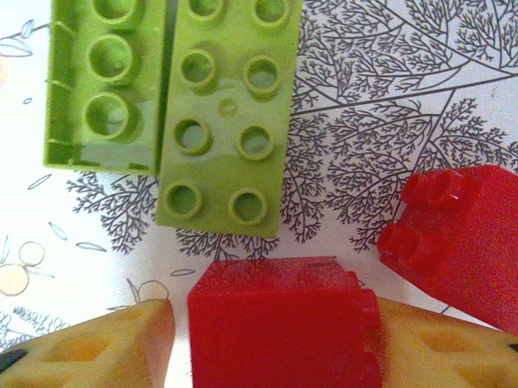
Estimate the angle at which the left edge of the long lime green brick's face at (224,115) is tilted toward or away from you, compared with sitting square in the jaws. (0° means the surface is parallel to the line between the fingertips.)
away by 2 deg

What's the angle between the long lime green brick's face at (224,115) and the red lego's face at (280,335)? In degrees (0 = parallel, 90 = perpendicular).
1 deg

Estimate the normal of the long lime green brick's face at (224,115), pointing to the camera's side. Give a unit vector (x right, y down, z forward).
[-0.05, 0.02, -1.00]

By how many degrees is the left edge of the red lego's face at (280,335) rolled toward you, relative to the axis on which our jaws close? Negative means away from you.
-1

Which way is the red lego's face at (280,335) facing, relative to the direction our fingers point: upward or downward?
up

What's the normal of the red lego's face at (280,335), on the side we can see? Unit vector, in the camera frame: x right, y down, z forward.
[-0.02, 0.01, -1.00]

